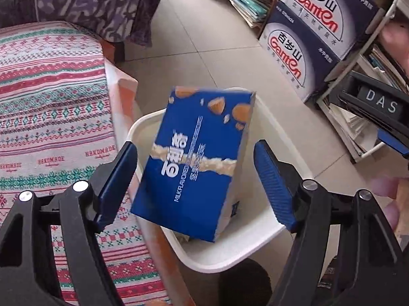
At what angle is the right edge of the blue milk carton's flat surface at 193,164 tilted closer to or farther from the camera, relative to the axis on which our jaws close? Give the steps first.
Normal (right, down, forward): x=-0.28, y=-0.15, z=-0.95
Line between the fingertips: x=1.00, y=0.00, z=0.06
Result: Closer by 20°.
